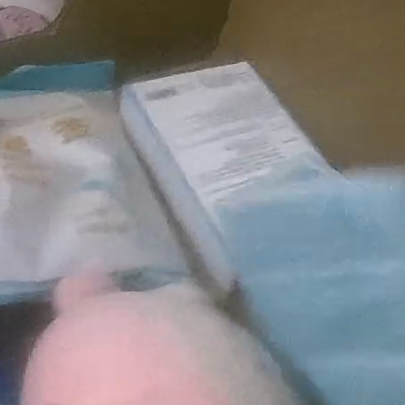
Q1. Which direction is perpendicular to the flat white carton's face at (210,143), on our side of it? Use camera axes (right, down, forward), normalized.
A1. [0.16, -0.63, -0.76]

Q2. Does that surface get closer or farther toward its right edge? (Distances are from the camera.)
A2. Farther

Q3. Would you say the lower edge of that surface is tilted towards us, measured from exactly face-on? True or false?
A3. True

